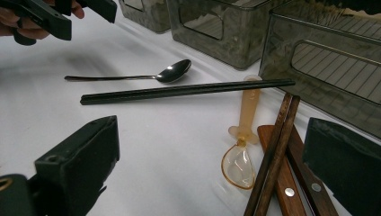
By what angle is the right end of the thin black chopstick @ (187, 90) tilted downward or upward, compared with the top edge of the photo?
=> Upward by 5°
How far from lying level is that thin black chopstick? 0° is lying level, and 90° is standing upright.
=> 4°
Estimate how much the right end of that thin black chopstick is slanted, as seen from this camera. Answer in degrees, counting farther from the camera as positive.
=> -14
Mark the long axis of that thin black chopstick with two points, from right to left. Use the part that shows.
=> (294, 81) and (80, 100)
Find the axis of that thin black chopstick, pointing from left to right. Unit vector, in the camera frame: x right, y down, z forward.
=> [0.98, -0.07, -0.17]
